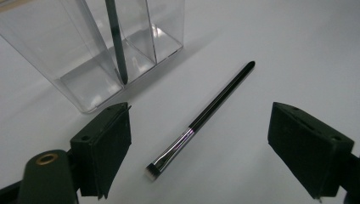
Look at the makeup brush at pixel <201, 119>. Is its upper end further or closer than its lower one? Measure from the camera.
Further

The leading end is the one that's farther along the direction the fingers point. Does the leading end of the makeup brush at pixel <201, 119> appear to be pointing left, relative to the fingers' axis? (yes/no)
No

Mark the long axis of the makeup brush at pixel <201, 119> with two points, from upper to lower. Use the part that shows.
<254, 61> and <148, 176>

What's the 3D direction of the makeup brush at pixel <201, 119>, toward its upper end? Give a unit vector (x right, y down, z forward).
[0.67, -0.65, 0.36]

